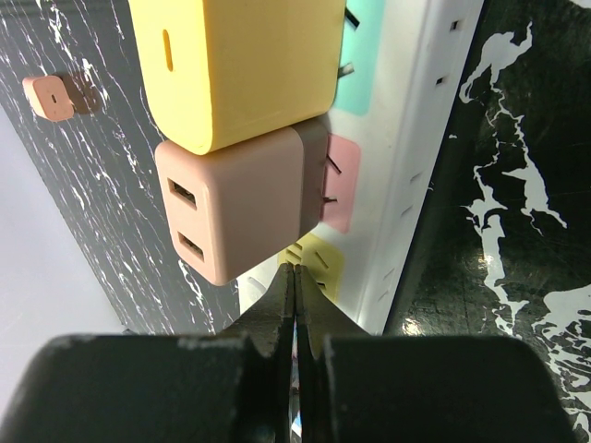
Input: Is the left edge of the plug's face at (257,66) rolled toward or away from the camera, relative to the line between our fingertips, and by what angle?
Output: Toward by 44 degrees
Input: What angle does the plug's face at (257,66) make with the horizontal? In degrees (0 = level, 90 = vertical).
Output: 87 degrees
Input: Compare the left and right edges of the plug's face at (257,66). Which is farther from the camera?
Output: Right
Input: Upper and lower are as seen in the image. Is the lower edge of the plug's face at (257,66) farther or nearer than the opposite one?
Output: Farther
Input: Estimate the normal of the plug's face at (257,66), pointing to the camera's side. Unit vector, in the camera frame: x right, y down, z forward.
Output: x=0.69, y=0.44, z=-0.57
